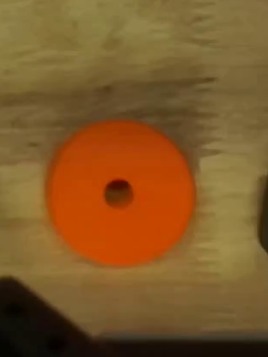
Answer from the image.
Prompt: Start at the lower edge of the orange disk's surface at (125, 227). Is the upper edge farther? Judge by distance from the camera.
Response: no

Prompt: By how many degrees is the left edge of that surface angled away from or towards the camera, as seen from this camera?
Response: towards by 8 degrees

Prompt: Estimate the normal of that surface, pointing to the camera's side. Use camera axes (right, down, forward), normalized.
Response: x=0.14, y=0.18, z=-0.97

